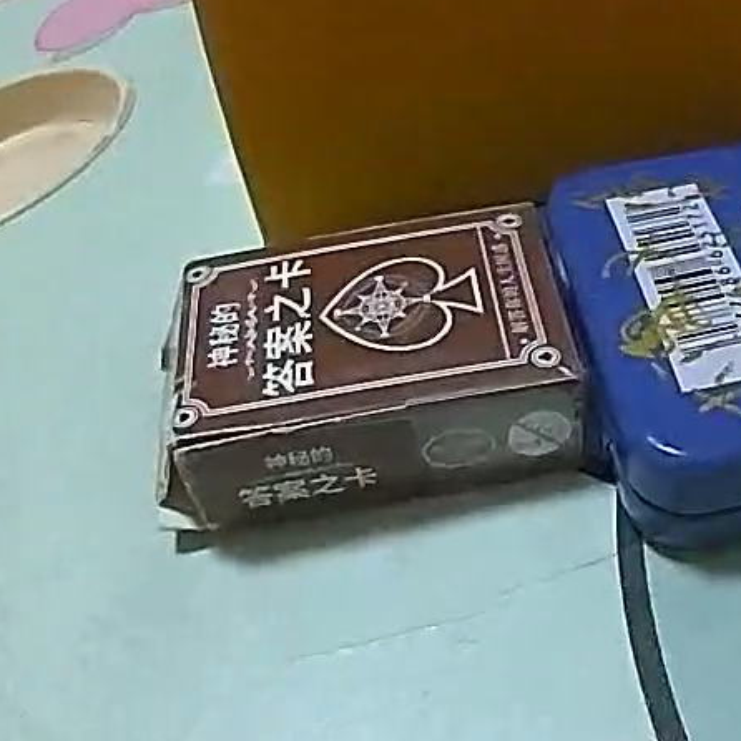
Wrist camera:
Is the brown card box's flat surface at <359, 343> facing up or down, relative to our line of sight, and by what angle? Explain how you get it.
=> Normal (right, down, forward): [-0.16, -0.69, -0.71]
Result: 46 degrees up
